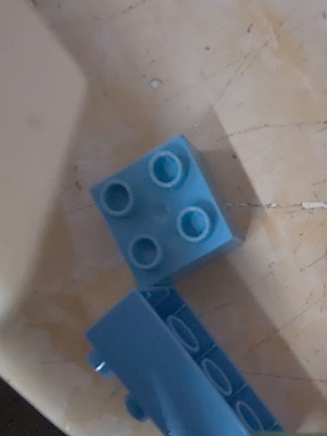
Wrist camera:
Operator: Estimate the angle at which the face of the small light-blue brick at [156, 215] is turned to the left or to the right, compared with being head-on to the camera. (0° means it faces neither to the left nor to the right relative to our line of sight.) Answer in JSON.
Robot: {"direction": "left", "degrees": 19}
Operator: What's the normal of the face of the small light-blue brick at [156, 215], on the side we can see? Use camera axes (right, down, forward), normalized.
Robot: [-0.30, -0.09, -0.95]
